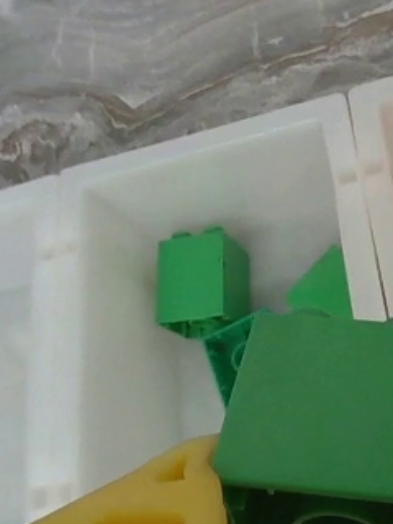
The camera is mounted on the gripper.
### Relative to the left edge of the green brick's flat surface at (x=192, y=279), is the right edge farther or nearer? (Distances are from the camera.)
nearer

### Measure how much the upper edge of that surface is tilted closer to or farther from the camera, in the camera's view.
farther by 21°

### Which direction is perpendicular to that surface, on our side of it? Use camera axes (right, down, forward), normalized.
x=-0.40, y=-0.36, z=-0.85

